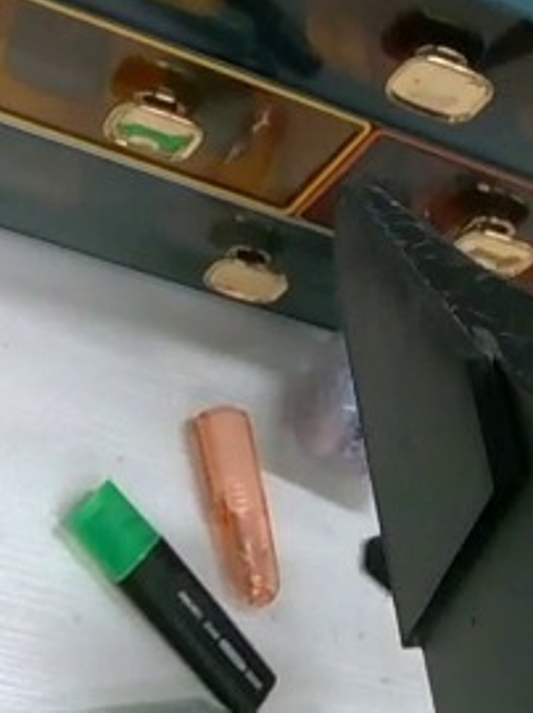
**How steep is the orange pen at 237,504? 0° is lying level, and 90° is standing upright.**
3 degrees

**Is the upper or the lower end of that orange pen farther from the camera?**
Upper

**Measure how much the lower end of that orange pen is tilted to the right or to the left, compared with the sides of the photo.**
Right by 13 degrees

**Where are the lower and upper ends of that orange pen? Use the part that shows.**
261,606 and 215,408

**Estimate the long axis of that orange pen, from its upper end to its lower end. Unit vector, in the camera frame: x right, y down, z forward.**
[0.24, 0.93, -0.28]

